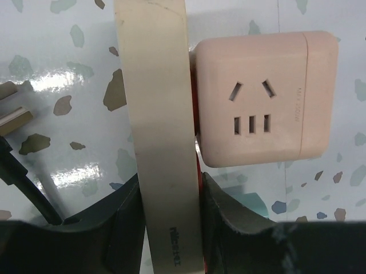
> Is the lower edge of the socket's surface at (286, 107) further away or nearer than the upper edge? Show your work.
Normal (right, down, forward): [0.01, 0.28, -0.96]
Result: further away
